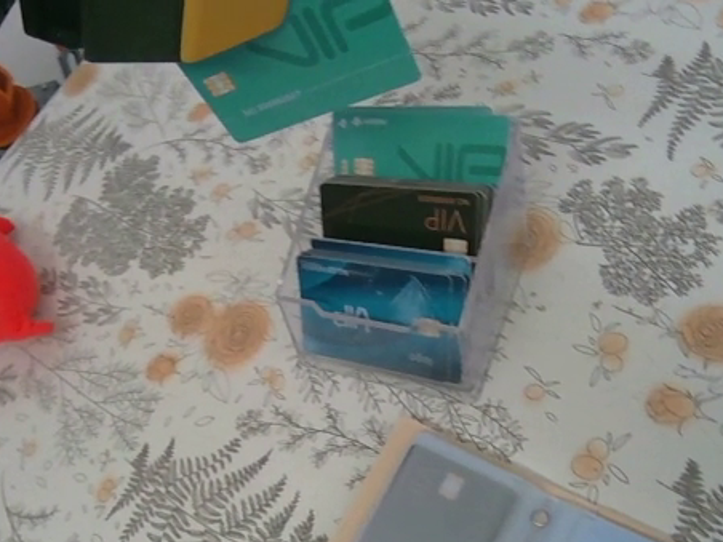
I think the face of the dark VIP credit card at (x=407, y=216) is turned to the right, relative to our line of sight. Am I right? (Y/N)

N

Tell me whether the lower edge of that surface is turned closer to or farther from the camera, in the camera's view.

Farther

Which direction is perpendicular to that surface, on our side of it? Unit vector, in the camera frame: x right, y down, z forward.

[-0.49, 0.23, -0.84]

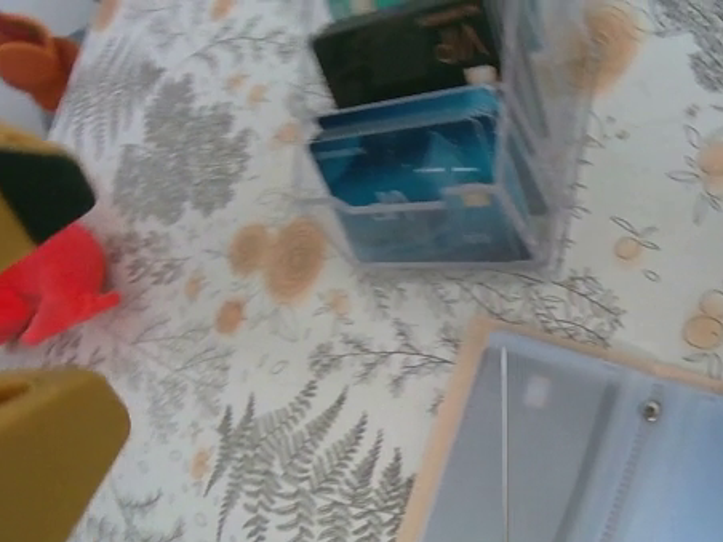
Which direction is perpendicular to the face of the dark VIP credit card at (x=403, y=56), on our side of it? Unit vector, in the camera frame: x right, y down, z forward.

[-0.63, 0.47, -0.62]

